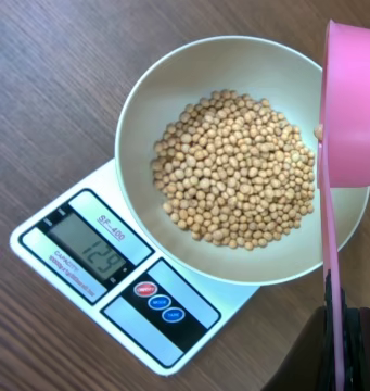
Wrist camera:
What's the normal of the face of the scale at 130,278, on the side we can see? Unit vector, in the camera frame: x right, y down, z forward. (-0.07, -0.06, -1.00)
